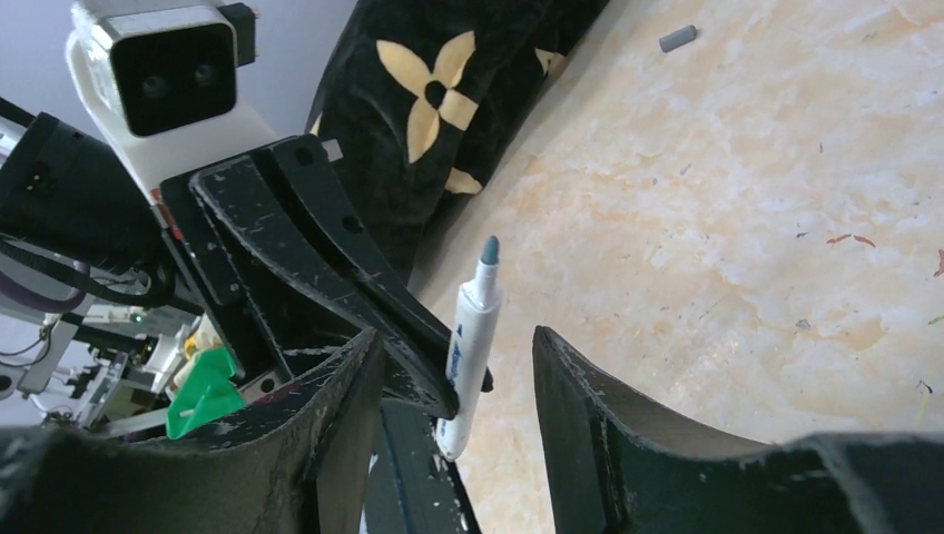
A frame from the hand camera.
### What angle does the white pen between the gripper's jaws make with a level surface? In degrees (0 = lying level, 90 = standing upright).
37°

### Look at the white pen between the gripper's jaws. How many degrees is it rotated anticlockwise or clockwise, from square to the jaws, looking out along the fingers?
5° clockwise

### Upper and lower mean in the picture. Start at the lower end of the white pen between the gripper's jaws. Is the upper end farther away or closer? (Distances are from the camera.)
closer

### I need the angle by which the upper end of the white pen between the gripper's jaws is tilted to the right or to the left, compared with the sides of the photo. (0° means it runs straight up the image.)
9° to the right

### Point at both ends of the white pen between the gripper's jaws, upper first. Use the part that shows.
489,235 and 453,461

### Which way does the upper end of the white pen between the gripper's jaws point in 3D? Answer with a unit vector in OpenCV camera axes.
[0.10, -0.76, -0.64]

